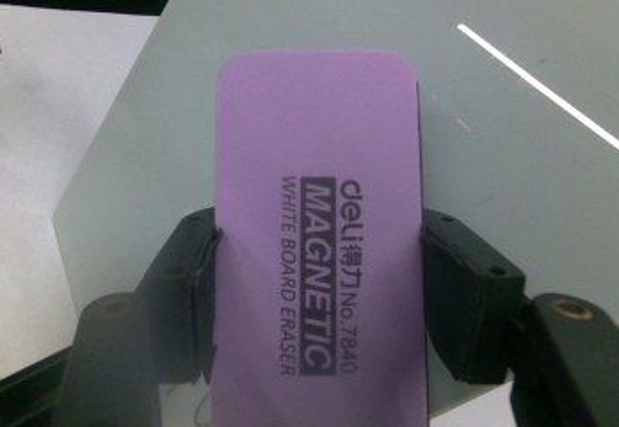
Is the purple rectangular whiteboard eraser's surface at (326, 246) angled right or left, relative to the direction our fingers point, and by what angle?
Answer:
6 degrees left
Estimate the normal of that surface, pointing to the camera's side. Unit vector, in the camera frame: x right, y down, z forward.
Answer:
[-0.01, -0.09, -1.00]
